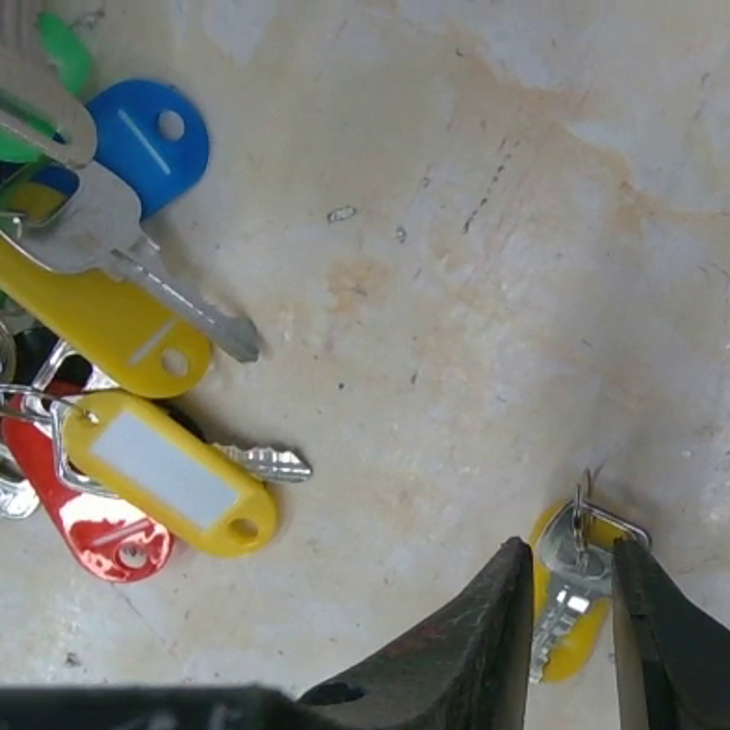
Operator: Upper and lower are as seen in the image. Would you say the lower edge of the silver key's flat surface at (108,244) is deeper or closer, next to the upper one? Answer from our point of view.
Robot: closer
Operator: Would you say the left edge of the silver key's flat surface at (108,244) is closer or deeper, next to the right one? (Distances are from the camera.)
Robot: closer
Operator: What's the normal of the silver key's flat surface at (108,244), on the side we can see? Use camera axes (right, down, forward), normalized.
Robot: (0.47, -0.30, -0.83)
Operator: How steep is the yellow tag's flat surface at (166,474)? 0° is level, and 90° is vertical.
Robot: 14 degrees
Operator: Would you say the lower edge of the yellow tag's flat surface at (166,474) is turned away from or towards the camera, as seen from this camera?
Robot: away
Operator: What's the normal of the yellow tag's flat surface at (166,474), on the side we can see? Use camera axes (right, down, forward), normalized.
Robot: (-0.12, 0.28, -0.95)
